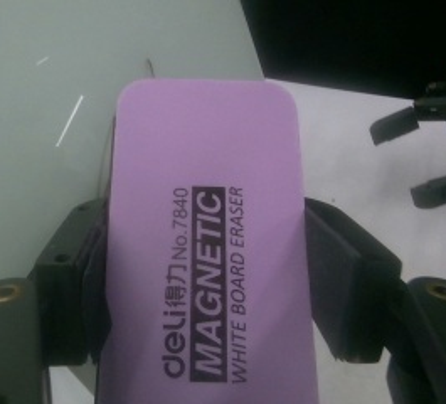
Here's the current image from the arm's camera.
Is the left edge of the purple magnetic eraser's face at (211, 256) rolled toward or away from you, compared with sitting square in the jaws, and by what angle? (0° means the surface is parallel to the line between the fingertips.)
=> Toward by 4°.
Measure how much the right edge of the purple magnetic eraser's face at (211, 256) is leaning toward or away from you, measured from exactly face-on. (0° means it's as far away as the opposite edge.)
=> Away by 10°.
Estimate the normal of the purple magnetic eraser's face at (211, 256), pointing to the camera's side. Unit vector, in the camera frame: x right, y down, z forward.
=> [0.21, -0.21, -0.96]
